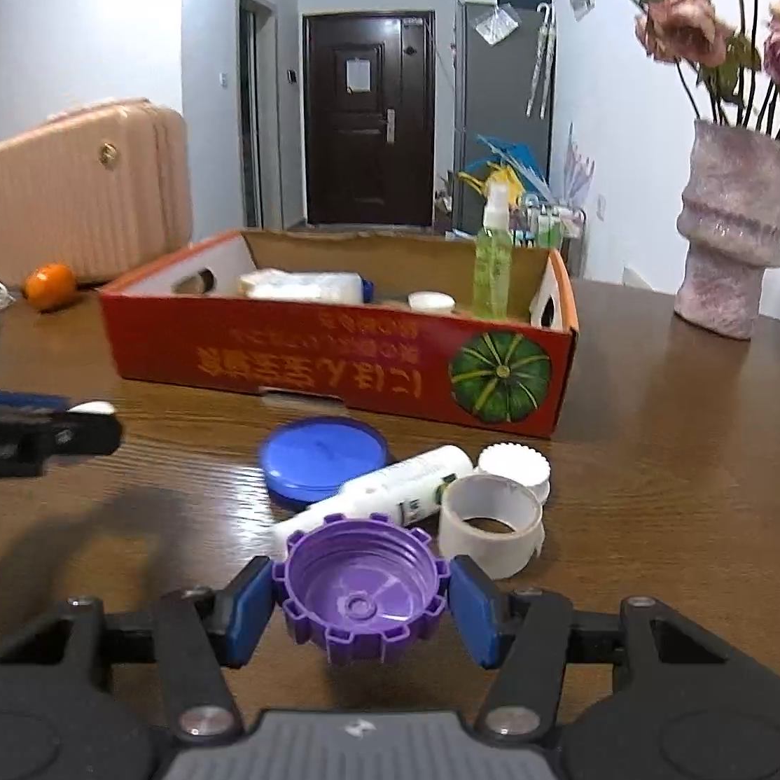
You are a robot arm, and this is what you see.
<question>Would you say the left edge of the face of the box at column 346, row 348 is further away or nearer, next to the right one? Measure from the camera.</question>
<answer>further away</answer>
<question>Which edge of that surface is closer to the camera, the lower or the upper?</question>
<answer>upper</answer>
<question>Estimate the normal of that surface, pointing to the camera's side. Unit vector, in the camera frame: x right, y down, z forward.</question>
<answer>x=-0.24, y=0.48, z=-0.84</answer>
